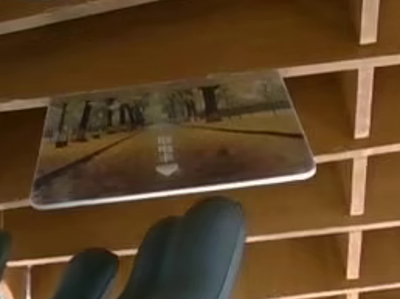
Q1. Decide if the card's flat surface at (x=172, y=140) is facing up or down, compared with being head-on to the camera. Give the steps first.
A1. Normal (right, down, forward): x=-0.08, y=-0.83, z=-0.55
Result: Up

